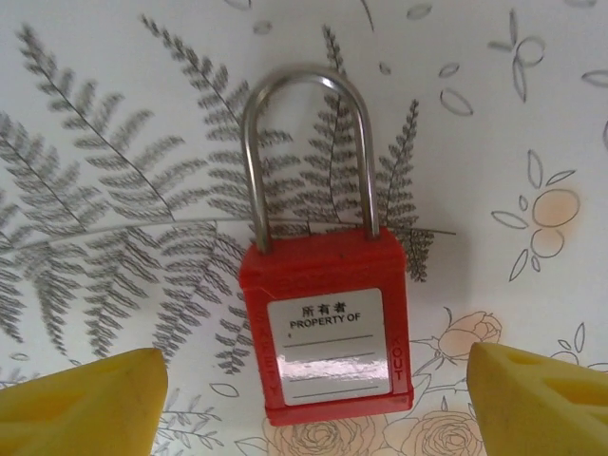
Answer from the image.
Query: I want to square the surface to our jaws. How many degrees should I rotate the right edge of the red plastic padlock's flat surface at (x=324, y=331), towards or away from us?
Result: turn it towards us by 2°
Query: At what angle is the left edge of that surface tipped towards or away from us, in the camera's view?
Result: towards by 5°
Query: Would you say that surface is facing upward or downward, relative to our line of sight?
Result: down
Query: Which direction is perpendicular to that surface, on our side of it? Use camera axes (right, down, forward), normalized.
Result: (0.02, 0.28, -0.96)
